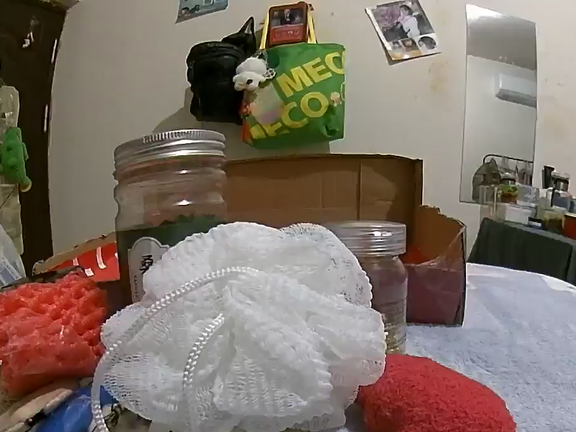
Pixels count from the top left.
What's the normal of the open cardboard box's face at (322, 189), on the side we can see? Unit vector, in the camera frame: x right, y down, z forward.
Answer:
x=-0.19, y=0.03, z=-0.98
